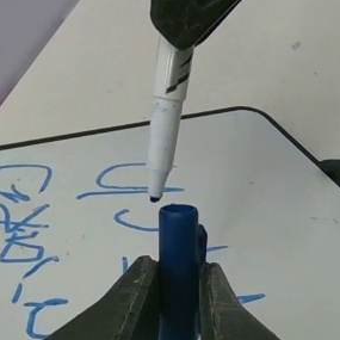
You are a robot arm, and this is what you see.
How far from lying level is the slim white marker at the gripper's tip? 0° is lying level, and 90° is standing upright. 46 degrees.
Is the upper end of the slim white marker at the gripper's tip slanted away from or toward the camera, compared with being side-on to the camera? Toward.
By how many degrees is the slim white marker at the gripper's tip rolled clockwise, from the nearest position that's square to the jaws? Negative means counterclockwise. 11
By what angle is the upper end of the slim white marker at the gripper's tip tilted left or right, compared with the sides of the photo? 9 degrees right.
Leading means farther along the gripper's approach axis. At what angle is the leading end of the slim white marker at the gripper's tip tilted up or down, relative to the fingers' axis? 61 degrees up.
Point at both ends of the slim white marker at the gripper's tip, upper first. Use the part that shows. (x=177, y=38) and (x=153, y=202)
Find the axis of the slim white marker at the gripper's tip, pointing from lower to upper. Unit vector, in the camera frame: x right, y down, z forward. x=0.15, y=-0.94, z=-0.30
